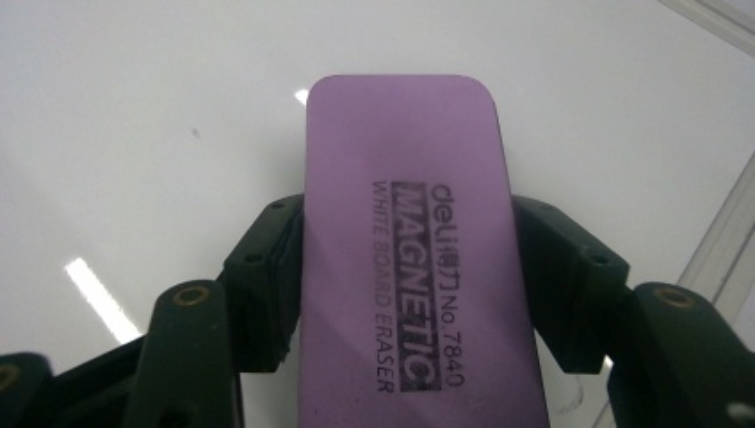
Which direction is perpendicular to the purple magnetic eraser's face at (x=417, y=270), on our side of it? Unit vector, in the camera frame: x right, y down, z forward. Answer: x=0.02, y=-0.30, z=-0.95
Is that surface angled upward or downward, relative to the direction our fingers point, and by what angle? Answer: Up by 35 degrees.
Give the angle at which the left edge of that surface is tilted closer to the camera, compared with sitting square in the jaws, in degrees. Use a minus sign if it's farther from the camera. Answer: 1
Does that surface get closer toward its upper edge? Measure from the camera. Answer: No.
